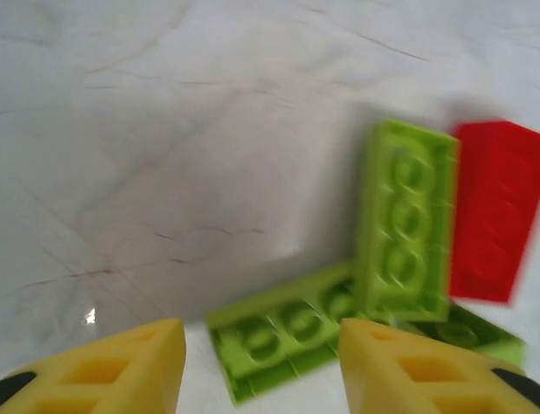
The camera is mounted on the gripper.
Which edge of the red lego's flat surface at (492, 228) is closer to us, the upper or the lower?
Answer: Upper
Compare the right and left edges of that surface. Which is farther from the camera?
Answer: Right
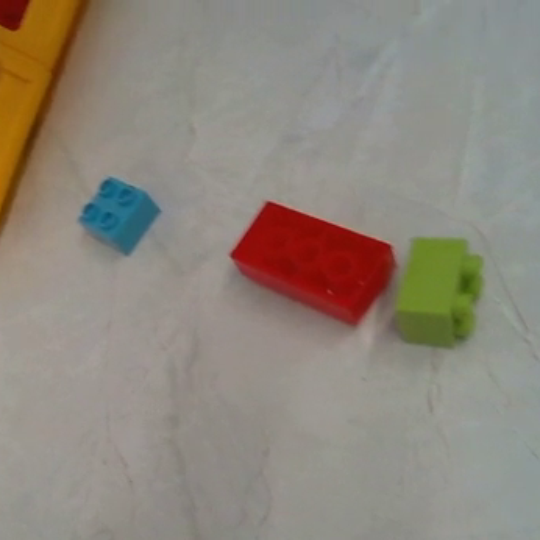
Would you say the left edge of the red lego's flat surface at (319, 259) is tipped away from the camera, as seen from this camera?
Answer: Yes
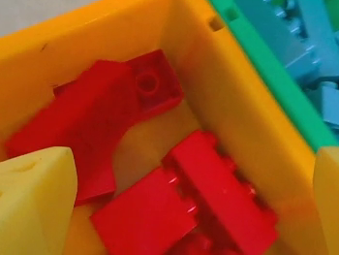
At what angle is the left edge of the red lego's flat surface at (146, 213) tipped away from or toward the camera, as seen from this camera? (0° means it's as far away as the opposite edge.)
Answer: 6 degrees toward
